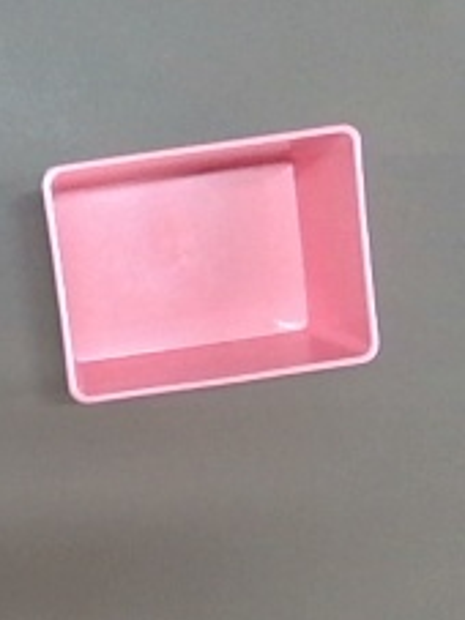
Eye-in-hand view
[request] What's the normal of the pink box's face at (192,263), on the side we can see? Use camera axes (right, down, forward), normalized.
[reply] [0.26, 0.08, -0.96]
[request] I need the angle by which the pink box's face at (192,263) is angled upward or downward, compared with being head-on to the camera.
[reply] 2° down.
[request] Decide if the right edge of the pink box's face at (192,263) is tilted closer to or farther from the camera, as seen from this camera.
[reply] Farther.
